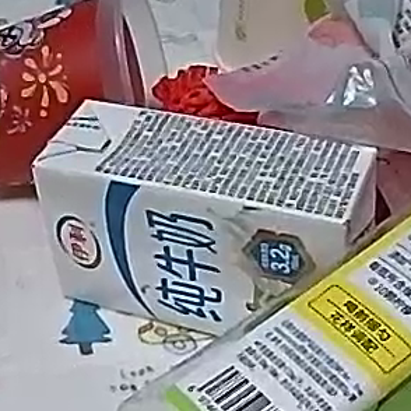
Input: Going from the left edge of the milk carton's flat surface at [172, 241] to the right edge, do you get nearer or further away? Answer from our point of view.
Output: Nearer
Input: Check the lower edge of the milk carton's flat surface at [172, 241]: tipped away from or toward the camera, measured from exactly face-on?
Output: Away
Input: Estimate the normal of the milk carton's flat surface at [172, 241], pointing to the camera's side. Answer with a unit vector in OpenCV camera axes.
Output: x=-0.37, y=0.60, z=-0.71
